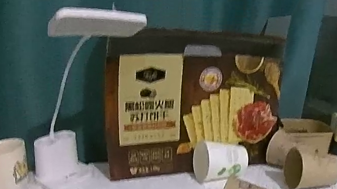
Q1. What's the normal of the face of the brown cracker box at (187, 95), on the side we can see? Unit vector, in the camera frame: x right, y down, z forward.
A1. (0.15, 0.15, -0.98)

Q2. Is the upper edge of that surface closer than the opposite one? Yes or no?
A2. Yes.

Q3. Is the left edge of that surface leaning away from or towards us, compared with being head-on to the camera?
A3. Towards us.

